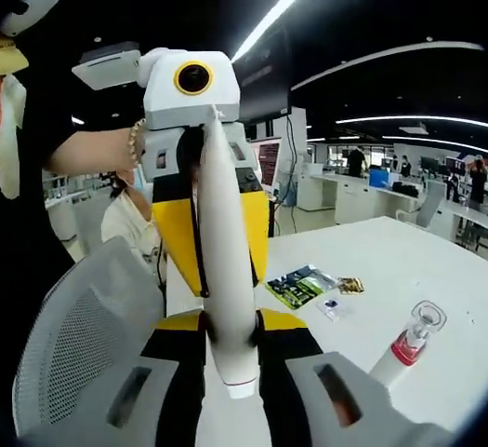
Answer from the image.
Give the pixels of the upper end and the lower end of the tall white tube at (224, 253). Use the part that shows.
(214, 106) and (238, 398)

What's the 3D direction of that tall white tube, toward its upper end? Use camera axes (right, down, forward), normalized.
x=-0.08, y=-1.00, z=0.02

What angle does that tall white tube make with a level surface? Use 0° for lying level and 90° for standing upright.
70 degrees.

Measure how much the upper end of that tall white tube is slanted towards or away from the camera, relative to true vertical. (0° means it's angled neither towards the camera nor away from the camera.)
Away by 20 degrees.

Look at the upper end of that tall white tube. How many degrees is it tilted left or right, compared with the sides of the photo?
Left by 5 degrees.

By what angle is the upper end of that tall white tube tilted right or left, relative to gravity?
Left by 1 degree.

